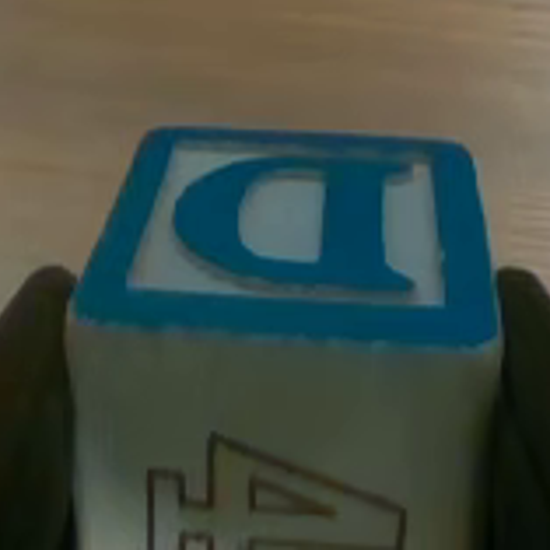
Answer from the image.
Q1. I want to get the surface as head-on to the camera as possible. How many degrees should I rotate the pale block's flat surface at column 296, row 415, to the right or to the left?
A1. turn it 3 degrees to the right

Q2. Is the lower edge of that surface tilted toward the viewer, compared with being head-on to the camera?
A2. no

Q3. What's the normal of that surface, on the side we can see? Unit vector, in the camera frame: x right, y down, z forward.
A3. x=-0.06, y=0.54, z=-0.84

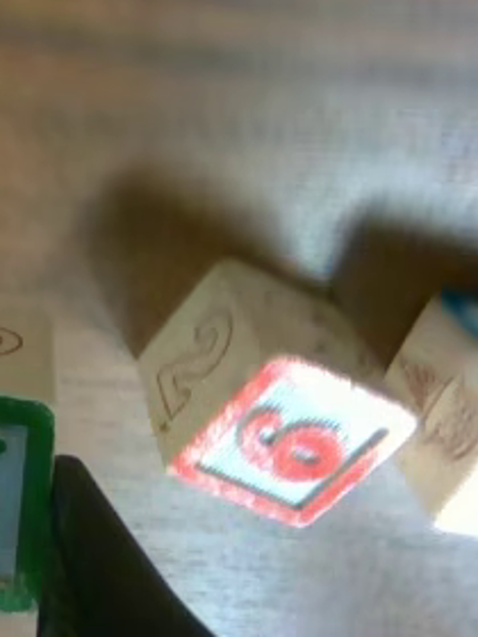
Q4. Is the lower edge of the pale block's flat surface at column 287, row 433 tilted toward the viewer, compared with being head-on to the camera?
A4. no

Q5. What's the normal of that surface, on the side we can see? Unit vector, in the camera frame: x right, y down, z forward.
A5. x=0.26, y=0.51, z=-0.82

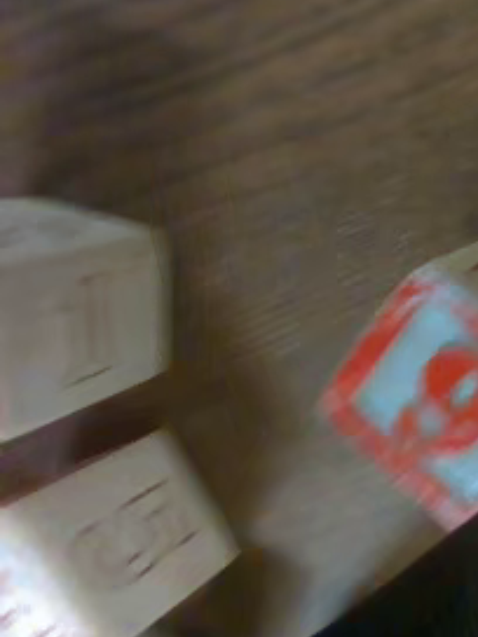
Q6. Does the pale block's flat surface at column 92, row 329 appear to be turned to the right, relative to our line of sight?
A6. yes

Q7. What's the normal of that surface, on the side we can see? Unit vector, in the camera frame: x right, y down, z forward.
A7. x=0.78, y=0.22, z=-0.59

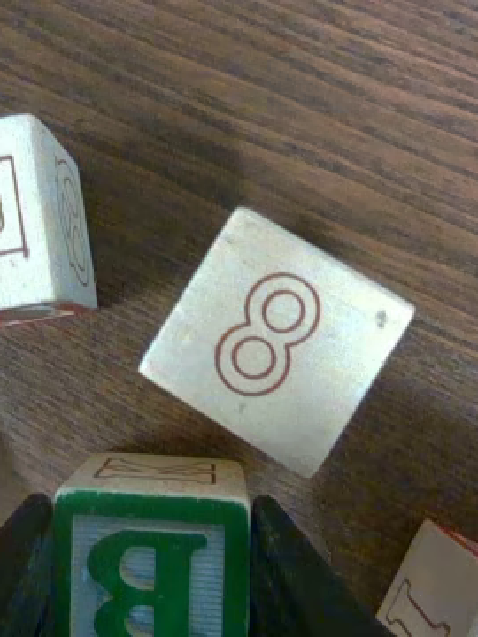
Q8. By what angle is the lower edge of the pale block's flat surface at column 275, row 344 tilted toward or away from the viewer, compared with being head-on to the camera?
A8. 0 degrees

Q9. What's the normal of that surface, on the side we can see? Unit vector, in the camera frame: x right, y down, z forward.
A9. x=0.06, y=-0.04, z=-1.00

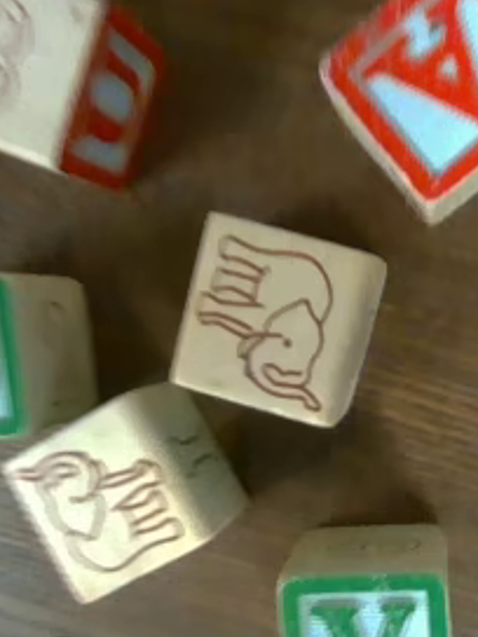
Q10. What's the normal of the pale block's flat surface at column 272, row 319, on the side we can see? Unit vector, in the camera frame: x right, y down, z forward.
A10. x=-0.25, y=0.02, z=-0.97

